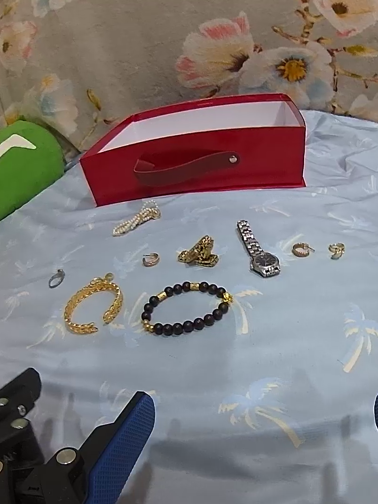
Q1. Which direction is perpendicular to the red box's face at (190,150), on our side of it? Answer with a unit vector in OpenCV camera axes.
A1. x=-0.14, y=0.64, z=-0.75

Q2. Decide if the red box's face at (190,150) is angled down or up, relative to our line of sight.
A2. Down

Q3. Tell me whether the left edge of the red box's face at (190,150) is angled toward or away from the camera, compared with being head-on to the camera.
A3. Away

